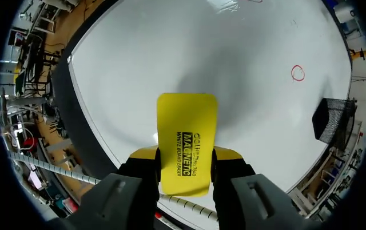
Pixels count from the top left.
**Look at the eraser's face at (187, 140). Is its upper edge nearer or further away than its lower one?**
nearer

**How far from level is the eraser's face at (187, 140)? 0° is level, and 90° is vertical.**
6°

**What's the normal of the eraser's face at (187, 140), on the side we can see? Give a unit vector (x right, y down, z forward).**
x=-0.01, y=0.15, z=-0.99

